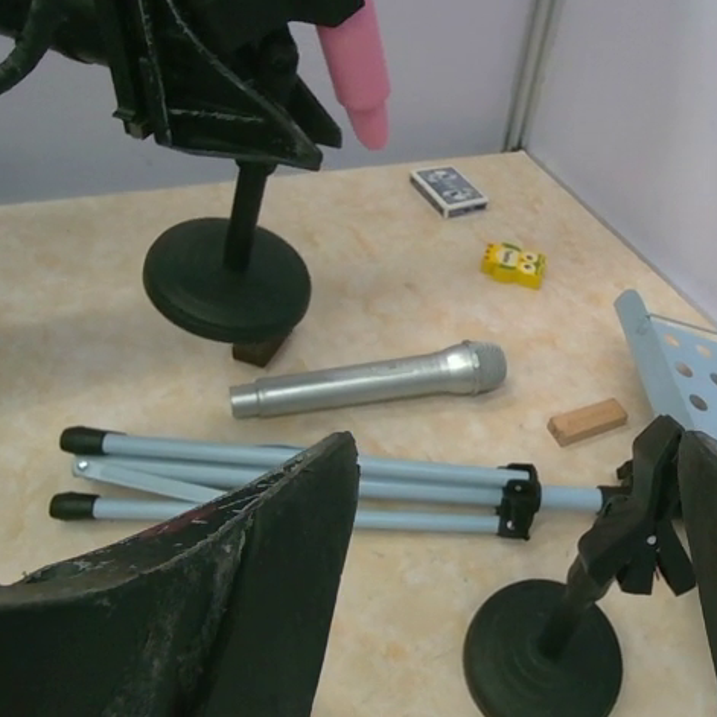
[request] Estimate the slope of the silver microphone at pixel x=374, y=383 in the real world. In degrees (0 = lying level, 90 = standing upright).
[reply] 4 degrees
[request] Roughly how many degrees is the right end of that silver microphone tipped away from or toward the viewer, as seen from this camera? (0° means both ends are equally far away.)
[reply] 8 degrees away
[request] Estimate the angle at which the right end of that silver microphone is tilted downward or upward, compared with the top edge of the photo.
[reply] 9 degrees up
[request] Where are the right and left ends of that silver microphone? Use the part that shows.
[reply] x=506, y=362 and x=230, y=405
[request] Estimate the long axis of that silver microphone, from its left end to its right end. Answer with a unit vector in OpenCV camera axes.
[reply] [0.98, -0.14, 0.11]
